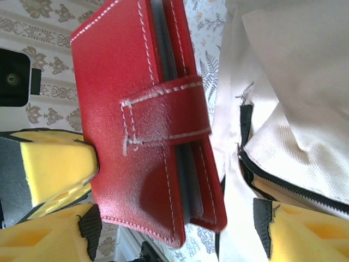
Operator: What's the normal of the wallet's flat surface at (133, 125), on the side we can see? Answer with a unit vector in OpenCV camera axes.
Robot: x=-0.63, y=0.11, z=-0.77
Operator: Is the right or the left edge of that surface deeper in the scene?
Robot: the left edge
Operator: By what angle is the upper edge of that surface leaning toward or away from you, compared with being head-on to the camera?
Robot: 8 degrees toward me
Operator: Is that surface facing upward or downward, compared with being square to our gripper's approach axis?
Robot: upward
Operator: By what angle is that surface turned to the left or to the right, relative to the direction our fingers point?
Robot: 40 degrees to the left
